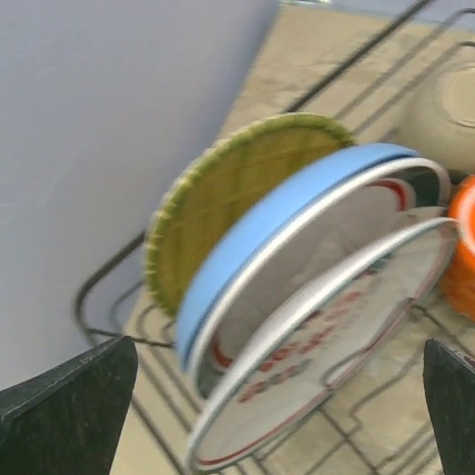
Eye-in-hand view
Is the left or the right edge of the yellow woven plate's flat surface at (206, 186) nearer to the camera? Left
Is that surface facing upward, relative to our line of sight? No
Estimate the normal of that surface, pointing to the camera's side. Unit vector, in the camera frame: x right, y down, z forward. (0.58, 0.58, -0.57)
